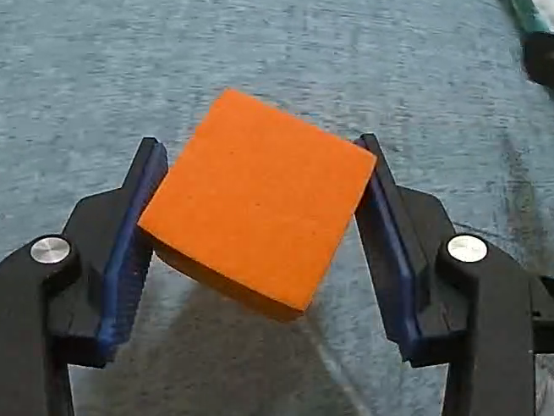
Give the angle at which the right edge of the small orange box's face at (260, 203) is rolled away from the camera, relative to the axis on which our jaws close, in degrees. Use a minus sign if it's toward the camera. 4
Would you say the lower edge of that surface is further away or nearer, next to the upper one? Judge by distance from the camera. Nearer.
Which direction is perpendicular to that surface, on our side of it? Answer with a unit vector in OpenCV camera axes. x=0.11, y=-0.37, z=-0.92
